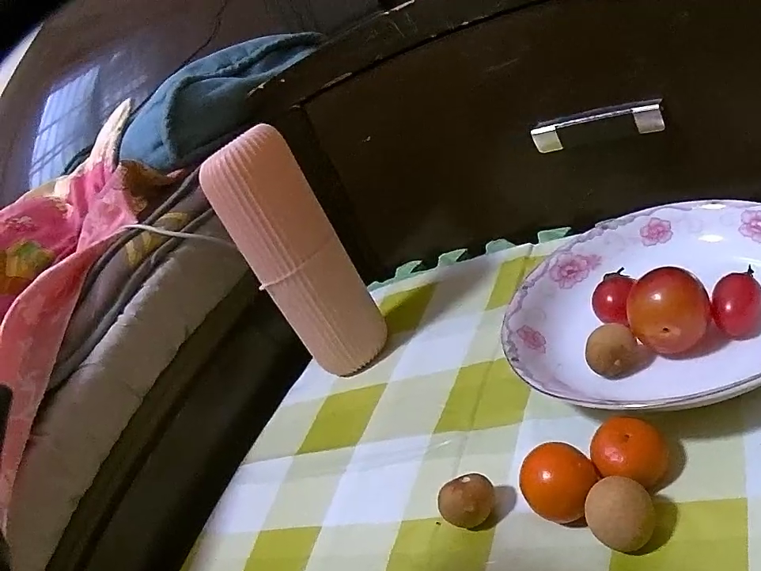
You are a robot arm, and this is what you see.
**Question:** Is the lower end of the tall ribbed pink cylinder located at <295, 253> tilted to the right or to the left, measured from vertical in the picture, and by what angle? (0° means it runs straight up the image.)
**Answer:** 32° right.

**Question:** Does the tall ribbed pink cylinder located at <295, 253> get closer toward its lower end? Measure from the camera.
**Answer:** No.

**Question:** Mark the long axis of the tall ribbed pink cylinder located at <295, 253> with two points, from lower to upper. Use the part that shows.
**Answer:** <367, 364> and <230, 142>

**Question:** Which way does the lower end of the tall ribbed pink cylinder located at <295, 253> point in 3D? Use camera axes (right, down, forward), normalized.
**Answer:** [0.47, 0.79, 0.38]

